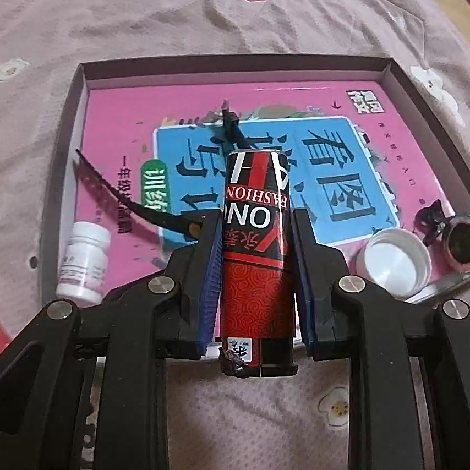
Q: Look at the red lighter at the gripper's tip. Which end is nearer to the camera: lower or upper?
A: The lower end
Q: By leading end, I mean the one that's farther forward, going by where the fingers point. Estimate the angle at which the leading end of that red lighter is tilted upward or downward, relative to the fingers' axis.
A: 41° upward
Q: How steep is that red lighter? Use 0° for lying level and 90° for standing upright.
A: 4°
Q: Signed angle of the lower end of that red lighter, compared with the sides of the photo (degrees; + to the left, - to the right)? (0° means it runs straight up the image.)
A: -1
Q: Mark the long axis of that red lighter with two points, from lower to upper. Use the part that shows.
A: x=258, y=377 and x=255, y=150
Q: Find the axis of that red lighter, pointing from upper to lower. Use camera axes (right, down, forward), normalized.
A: [-0.02, 0.96, -0.28]
